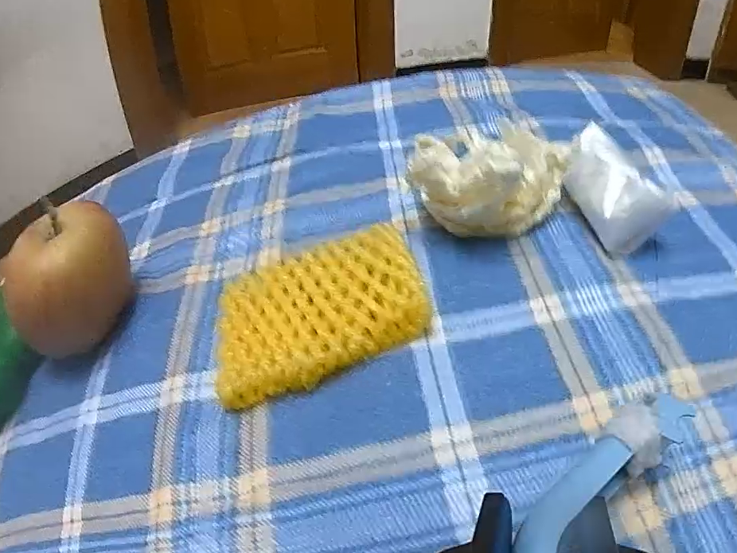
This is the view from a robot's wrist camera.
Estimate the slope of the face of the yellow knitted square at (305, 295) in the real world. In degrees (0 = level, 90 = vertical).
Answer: 7 deg
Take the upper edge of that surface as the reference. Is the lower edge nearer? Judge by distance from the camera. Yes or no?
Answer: yes
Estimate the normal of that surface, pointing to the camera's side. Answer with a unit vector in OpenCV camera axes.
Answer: [-0.16, -0.65, -0.74]
